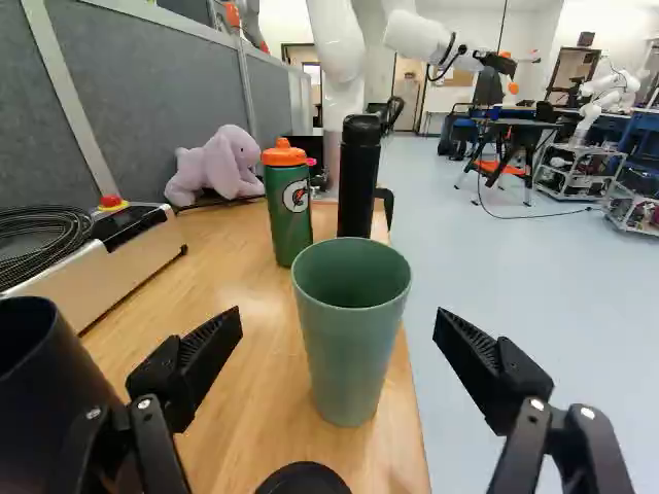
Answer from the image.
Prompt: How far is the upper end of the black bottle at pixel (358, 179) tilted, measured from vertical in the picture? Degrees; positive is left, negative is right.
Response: -4

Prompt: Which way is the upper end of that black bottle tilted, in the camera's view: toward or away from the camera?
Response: Toward

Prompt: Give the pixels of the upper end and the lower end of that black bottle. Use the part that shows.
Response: (362, 113) and (354, 237)

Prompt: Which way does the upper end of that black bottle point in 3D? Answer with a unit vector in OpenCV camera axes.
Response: [0.00, -0.83, -0.56]

